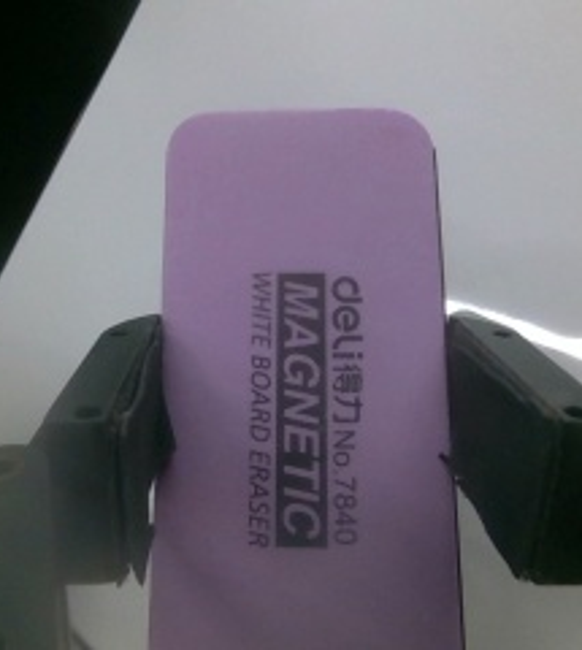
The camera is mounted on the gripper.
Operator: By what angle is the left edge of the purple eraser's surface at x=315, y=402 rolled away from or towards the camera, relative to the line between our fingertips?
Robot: 3 deg away from the camera
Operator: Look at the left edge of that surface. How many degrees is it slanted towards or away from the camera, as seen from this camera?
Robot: 4 deg towards the camera
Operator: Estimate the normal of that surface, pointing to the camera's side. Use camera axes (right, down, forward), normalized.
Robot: [0.02, -0.13, -0.99]
